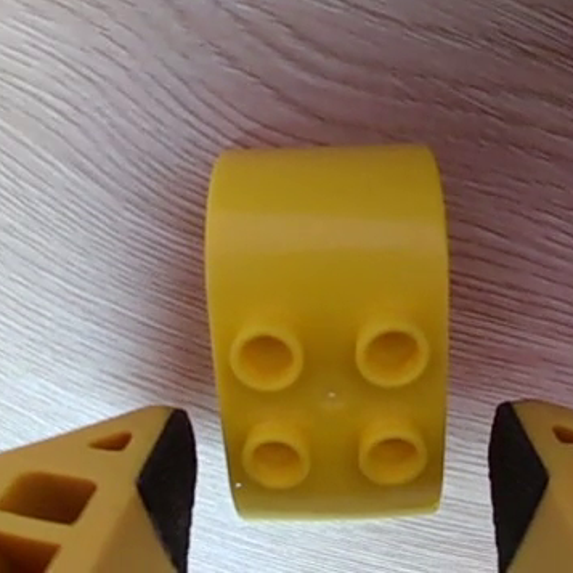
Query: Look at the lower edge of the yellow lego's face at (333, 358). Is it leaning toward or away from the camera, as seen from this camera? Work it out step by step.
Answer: Normal (right, down, forward): x=-0.04, y=0.29, z=-0.96
Result: away from the camera
